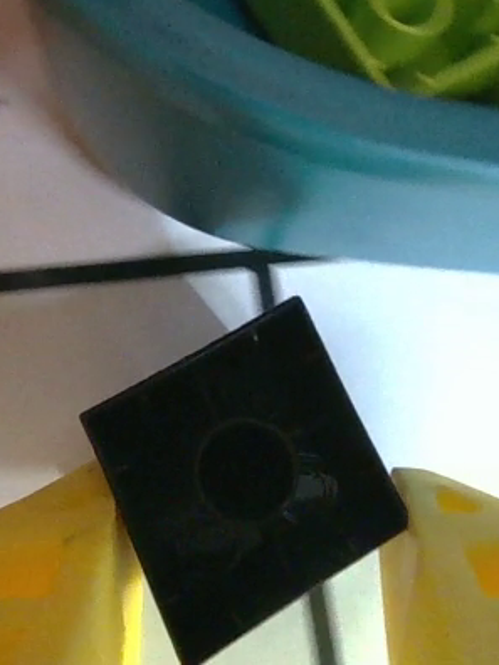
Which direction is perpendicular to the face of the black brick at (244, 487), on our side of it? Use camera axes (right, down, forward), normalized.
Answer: [0.07, -0.13, -0.99]
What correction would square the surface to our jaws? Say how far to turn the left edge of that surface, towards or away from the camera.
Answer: Turn it 4° away from the camera.
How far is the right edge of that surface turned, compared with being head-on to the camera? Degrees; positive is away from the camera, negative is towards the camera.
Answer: 3
